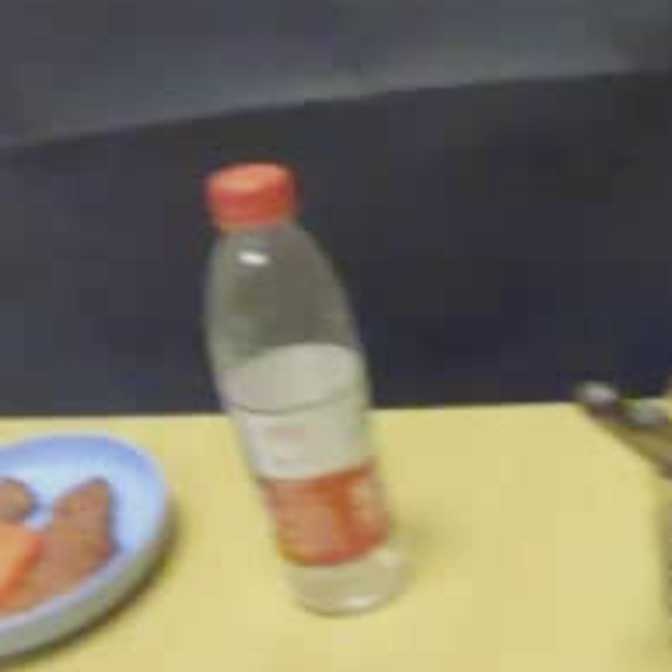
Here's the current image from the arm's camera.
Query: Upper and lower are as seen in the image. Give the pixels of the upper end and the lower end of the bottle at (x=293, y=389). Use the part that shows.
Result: (x=246, y=163) and (x=355, y=612)
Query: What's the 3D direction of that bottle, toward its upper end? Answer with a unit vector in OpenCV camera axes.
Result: x=-0.18, y=-0.94, z=-0.30
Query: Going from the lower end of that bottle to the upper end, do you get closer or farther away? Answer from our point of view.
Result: Closer.
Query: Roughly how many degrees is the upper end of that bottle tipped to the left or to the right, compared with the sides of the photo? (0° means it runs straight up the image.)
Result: Left by 14 degrees.
